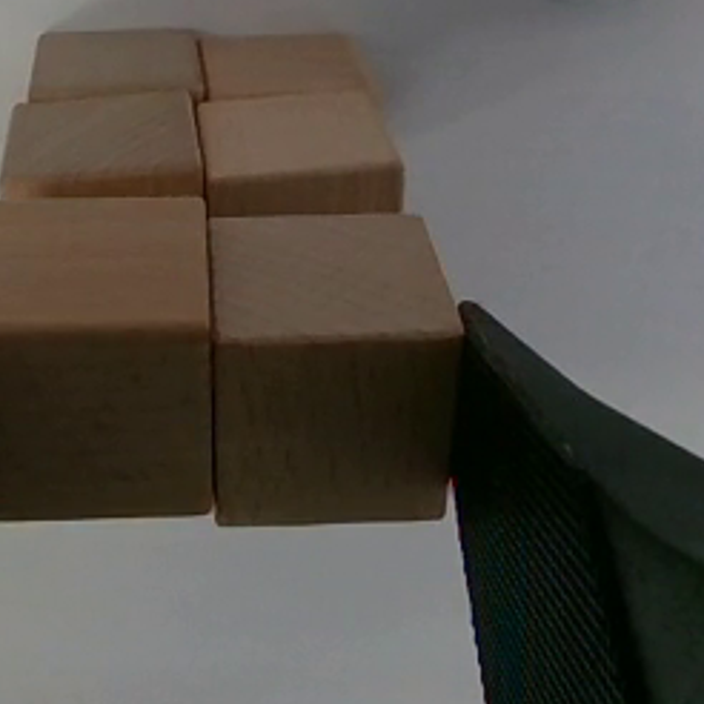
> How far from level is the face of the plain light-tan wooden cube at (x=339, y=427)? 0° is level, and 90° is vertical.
4°
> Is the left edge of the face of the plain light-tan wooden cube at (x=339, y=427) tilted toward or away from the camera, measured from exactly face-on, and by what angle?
7° toward the camera
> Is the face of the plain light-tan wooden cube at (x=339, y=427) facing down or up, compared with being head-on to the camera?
down
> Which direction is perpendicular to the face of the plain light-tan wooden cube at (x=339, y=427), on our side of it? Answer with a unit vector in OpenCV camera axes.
(0.11, 0.55, -0.83)
